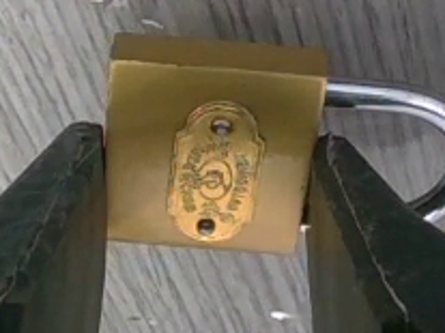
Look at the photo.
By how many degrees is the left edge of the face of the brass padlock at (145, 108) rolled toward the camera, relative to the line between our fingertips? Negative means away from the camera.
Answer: -2
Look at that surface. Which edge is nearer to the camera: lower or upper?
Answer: upper
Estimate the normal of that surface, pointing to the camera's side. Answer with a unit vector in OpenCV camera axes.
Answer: [-0.04, 0.45, -0.89]
